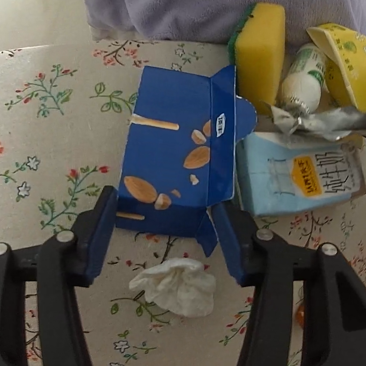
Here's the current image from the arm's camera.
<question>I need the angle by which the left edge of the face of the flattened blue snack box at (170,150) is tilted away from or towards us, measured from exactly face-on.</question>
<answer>8 degrees towards us</answer>
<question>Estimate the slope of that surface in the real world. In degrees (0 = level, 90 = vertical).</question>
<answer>6 degrees</answer>
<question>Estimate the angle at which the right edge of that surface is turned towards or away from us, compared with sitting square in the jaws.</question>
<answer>5 degrees away from us</answer>
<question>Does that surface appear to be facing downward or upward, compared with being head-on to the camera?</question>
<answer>Upward</answer>
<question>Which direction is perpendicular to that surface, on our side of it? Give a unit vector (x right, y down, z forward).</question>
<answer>x=0.18, y=-0.22, z=-0.96</answer>
